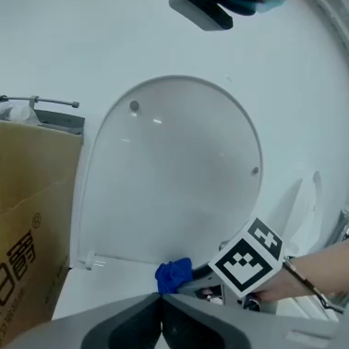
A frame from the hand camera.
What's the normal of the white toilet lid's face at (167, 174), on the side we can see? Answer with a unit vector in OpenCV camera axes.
[0.31, 0.08, -0.95]

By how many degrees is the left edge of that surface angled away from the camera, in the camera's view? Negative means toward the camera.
-15

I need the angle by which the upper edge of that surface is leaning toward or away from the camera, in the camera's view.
5° toward the camera.

